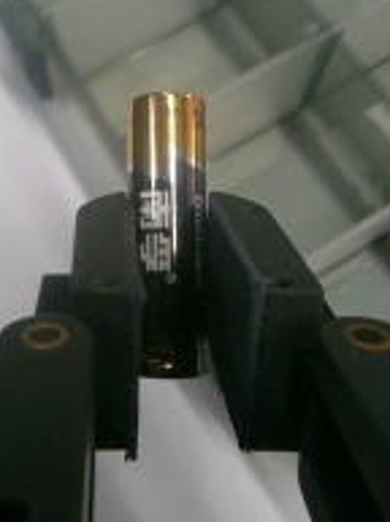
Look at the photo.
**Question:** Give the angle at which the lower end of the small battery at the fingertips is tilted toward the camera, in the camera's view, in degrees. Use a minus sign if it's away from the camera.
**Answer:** 6

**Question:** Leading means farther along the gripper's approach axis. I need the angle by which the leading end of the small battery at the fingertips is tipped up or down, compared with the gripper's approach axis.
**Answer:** 65 deg up

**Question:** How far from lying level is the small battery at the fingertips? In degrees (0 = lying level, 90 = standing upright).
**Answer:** 10 deg

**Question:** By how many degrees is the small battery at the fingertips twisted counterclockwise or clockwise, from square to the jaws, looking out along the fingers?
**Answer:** 0 deg

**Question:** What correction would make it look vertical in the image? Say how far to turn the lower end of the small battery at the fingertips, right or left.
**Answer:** turn it 1 deg left

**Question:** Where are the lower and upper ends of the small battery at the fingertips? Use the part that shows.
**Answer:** (172, 377) and (170, 92)

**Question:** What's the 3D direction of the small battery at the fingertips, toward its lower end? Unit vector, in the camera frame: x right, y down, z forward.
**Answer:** [0.01, 1.00, -0.06]

